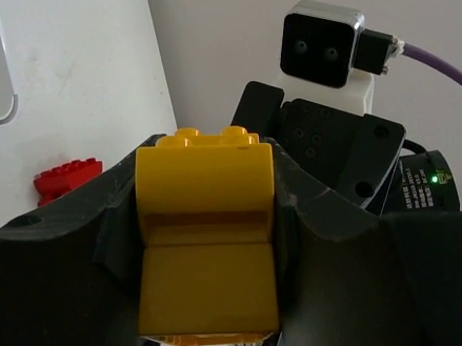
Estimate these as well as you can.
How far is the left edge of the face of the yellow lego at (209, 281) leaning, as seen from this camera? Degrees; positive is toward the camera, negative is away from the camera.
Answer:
-7
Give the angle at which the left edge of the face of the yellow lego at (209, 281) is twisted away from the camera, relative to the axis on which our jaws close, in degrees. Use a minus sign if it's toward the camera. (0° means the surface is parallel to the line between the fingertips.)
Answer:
3
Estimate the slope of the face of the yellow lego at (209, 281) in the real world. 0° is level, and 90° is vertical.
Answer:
81 degrees.
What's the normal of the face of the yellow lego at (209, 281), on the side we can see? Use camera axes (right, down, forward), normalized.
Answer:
(-0.07, -0.35, -0.94)
